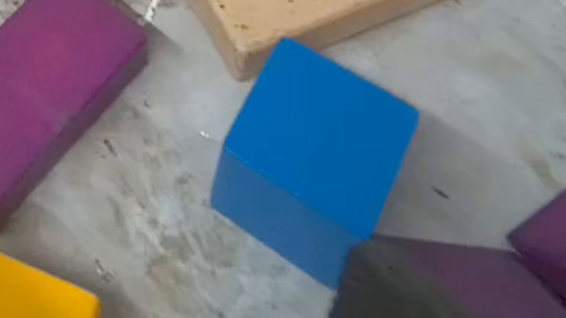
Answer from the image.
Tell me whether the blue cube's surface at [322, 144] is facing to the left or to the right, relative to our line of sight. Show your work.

Normal (right, down, forward): [0.22, -0.36, -0.91]
Result: Right.

